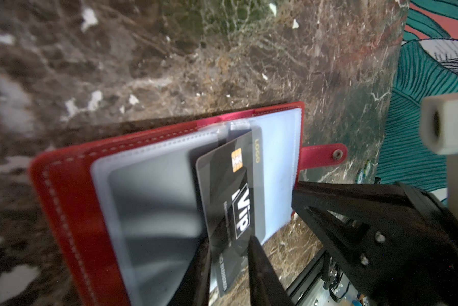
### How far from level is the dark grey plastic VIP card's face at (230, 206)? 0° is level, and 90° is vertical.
6°

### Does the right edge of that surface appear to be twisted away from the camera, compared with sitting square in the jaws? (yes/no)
yes

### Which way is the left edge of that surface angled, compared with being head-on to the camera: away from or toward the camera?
toward the camera

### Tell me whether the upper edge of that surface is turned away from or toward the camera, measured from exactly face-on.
toward the camera

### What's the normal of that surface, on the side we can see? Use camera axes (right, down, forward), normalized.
[0.72, 0.19, -0.67]

